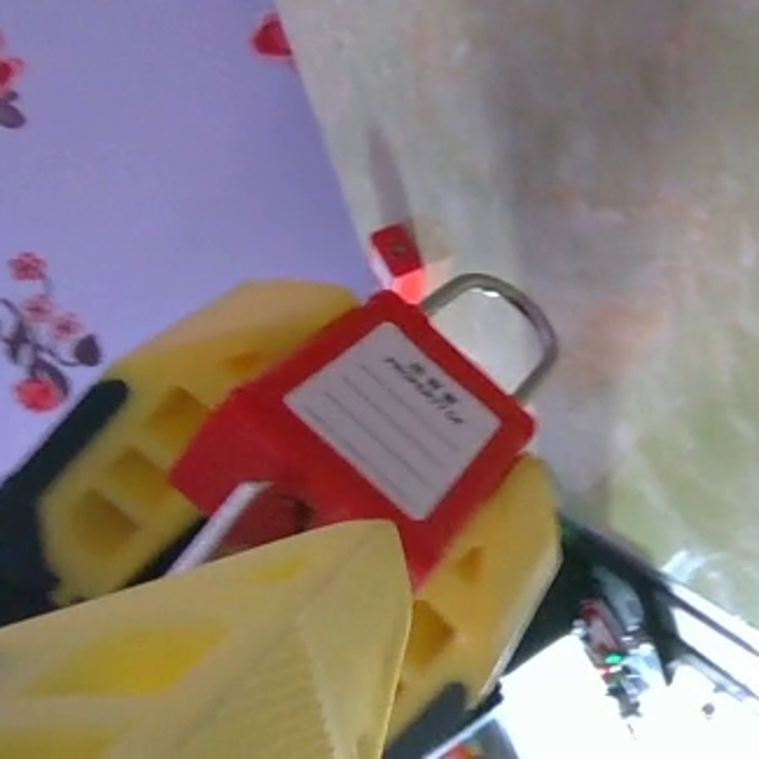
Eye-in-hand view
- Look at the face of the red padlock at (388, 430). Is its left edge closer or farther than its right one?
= Closer
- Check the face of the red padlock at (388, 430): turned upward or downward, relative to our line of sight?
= Upward
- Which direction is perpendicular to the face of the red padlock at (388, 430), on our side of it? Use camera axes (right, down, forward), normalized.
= [0.46, -0.58, -0.67]
